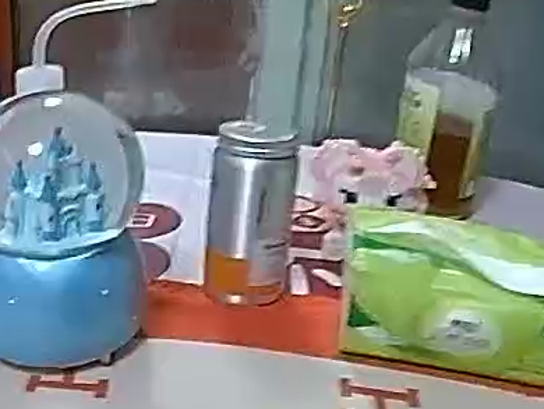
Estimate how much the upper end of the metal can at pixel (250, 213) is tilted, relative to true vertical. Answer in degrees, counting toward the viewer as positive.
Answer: -8
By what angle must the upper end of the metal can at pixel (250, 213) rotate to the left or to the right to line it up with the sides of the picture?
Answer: turn it left by 5 degrees
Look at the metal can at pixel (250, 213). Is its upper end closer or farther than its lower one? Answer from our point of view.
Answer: closer
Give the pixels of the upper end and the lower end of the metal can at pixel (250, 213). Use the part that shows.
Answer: (258, 122) and (242, 305)
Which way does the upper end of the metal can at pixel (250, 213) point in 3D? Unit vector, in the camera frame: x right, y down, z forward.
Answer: (0.09, -0.95, -0.29)
